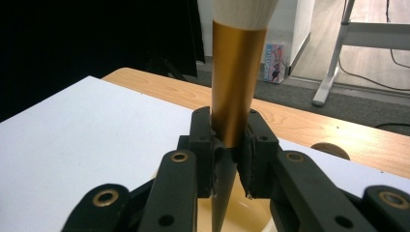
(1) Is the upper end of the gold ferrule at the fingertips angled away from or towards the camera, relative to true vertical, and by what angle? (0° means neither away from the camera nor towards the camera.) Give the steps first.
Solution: Ends: upper (245,25); lower (223,146)
Axis, lower to upper (right, down, forward): (0.05, -0.74, -0.67)
Up: (-0.13, -0.77, -0.63)
Result: towards by 2 degrees
